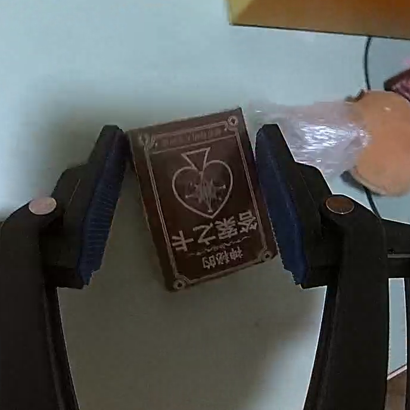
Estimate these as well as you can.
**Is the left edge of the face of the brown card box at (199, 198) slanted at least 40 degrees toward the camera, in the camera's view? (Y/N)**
N

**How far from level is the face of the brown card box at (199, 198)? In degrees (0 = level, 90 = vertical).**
7 degrees

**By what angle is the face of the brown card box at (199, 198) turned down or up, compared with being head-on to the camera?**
2 degrees down

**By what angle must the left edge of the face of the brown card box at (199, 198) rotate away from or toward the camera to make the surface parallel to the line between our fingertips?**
turn it 15 degrees away from the camera

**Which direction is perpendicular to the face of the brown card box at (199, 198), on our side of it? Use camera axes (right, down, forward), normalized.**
(0.31, 0.05, -0.95)

